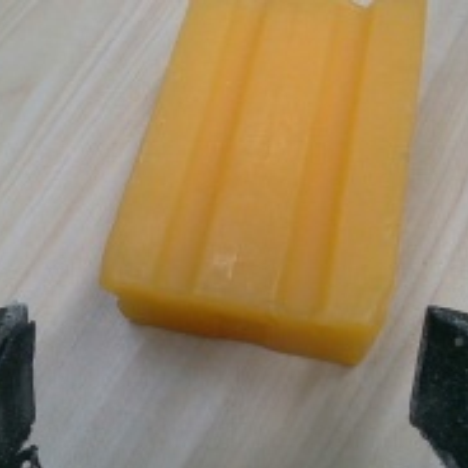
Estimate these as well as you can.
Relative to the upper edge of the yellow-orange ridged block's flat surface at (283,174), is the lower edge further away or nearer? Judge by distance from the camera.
Nearer.

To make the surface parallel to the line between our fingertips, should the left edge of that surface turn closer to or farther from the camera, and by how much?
Turn it closer to the camera by 8°.

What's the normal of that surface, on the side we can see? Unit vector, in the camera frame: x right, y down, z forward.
(-0.04, -0.48, -0.88)

